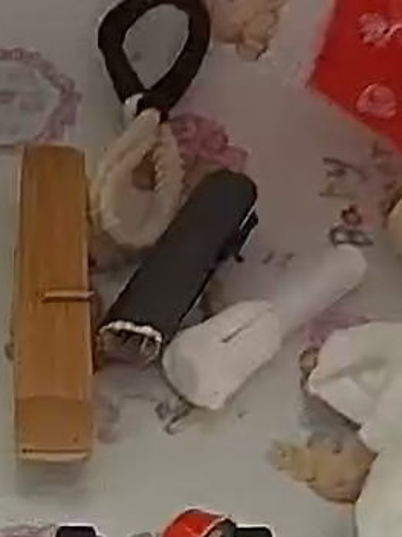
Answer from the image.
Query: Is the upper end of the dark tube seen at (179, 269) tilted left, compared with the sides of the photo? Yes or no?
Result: No
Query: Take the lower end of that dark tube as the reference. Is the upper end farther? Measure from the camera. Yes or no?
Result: Yes
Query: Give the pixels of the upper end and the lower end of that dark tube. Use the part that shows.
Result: (243, 174) and (115, 363)
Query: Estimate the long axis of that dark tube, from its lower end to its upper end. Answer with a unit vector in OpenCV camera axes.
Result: [0.44, -0.66, 0.61]
